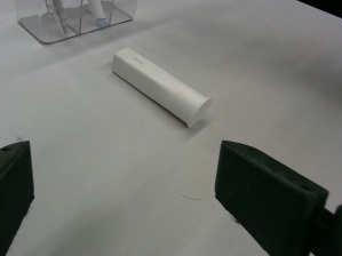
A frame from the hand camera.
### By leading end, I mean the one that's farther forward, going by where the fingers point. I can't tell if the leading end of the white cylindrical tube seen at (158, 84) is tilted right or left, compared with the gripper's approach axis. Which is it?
Left

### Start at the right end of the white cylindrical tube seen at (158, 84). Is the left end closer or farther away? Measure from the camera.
Farther away

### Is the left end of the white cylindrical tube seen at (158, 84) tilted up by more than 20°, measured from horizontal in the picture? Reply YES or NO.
YES

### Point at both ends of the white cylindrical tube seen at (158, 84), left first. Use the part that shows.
(114, 54) and (203, 115)

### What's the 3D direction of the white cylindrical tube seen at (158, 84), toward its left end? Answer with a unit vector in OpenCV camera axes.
[-0.75, -0.60, 0.28]

